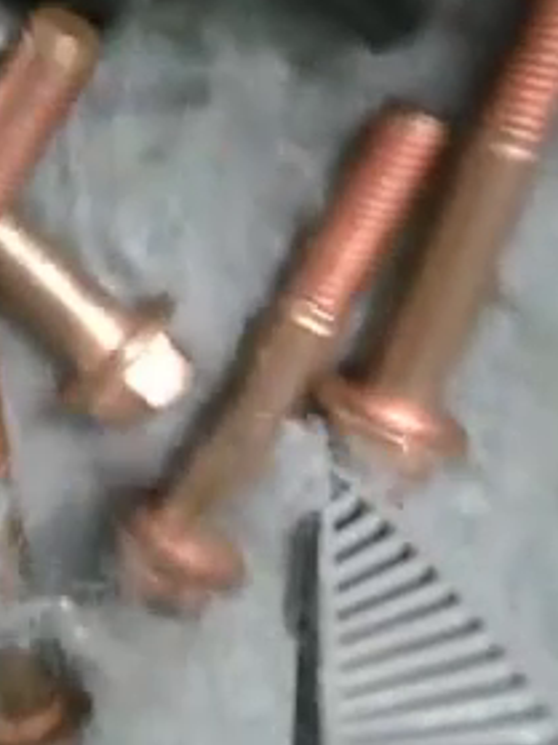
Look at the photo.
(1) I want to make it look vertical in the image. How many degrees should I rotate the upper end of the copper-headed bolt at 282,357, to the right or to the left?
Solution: turn it 30 degrees to the left
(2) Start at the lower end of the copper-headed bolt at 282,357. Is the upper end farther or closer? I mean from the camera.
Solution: closer
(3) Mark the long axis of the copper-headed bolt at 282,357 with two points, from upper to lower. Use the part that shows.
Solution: 424,113 and 143,600
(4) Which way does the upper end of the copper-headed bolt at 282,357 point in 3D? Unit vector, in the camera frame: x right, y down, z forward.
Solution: (0.46, -0.79, -0.41)
